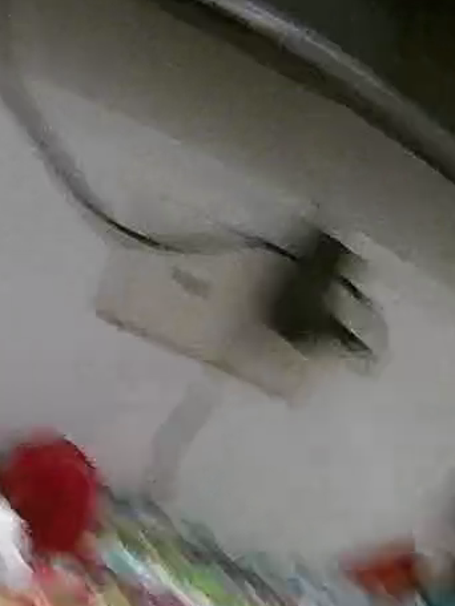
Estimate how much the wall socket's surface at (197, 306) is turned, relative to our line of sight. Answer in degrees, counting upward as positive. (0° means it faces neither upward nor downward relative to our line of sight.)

-22

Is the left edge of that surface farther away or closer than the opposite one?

closer

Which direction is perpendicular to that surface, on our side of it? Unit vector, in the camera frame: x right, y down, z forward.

(0.34, 0.36, -0.87)

